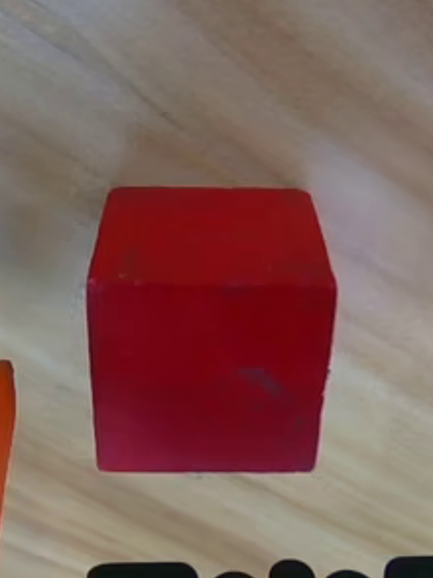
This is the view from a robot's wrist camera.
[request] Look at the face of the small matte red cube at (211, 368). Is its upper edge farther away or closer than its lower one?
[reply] closer
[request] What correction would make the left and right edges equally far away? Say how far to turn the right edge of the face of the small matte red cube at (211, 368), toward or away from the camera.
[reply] turn it toward the camera by 3°
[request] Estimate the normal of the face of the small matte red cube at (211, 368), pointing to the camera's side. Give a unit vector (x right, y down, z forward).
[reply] (0.04, 0.47, -0.88)
